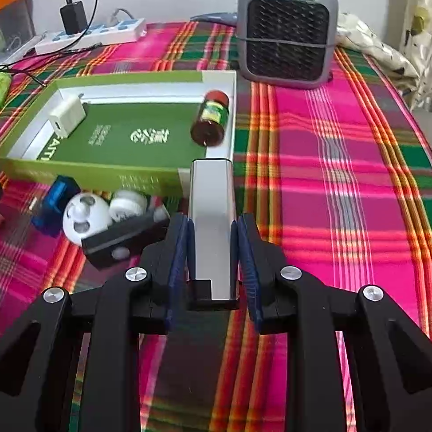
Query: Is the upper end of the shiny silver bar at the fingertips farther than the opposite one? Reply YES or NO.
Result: YES
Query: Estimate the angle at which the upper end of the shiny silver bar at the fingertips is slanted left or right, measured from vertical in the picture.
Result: 1° left.
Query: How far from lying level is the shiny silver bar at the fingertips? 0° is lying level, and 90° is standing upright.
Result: 9°.
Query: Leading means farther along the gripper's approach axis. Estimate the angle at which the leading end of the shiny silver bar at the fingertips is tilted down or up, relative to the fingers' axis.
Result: 39° up.
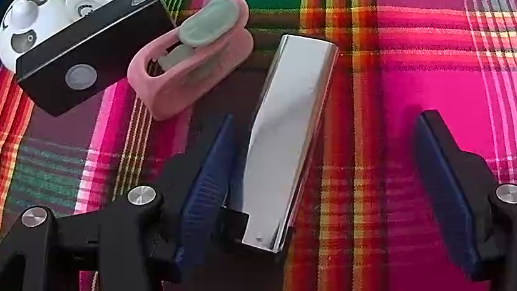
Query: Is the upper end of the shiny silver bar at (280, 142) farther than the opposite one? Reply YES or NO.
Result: YES
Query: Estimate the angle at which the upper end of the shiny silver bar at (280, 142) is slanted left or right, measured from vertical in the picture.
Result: 16° right.
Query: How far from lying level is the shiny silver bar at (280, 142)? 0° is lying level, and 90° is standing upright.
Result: 2°.
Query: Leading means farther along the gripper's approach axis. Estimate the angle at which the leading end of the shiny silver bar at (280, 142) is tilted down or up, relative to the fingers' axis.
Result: 40° up.
